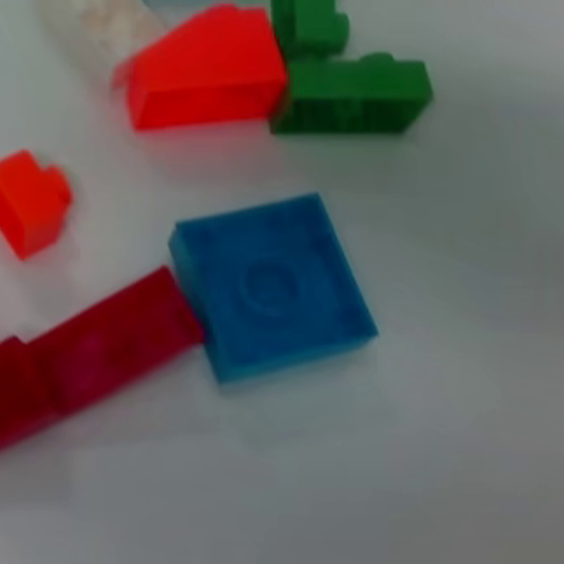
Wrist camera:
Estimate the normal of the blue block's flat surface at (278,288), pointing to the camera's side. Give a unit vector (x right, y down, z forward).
(0.32, -0.36, -0.88)
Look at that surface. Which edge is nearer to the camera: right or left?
the left edge
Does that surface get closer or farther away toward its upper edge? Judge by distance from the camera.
farther away
